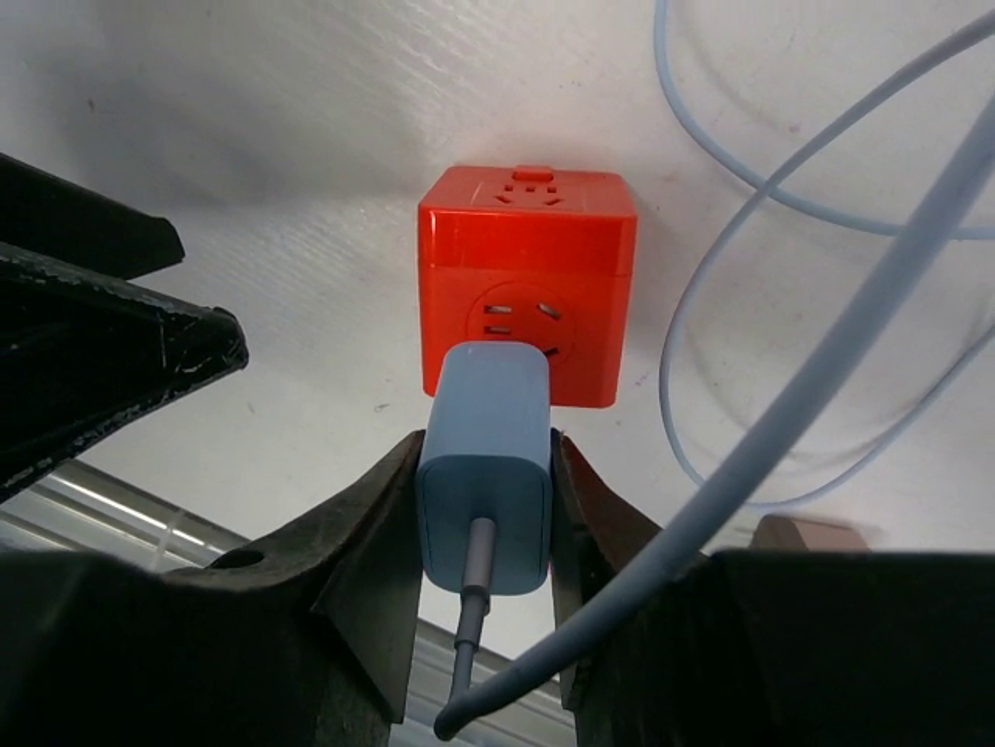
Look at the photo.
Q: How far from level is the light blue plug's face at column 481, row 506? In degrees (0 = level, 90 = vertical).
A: 2 deg
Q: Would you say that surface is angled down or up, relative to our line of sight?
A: down
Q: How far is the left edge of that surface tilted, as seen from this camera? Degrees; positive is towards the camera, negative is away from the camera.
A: -5
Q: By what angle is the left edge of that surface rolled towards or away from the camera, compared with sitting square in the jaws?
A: away by 1 deg
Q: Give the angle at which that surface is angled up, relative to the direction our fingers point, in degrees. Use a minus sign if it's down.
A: 21
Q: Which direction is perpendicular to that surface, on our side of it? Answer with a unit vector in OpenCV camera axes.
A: x=-0.05, y=0.49, z=-0.87
